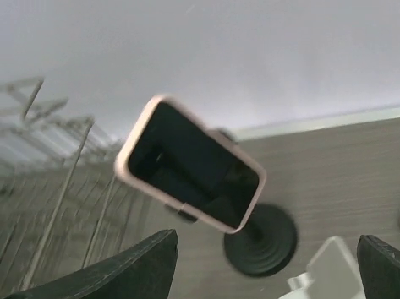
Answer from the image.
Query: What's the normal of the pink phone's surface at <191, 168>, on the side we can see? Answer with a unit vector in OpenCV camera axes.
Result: x=0.58, y=0.11, z=-0.80
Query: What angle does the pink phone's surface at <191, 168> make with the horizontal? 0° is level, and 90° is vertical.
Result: 75 deg
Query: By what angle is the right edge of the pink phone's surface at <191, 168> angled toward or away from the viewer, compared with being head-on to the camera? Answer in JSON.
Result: {"direction": "away", "degrees": 35}
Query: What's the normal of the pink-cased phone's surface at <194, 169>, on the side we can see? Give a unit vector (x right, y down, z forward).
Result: x=0.58, y=0.11, z=-0.80
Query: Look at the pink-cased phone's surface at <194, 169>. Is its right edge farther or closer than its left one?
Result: farther
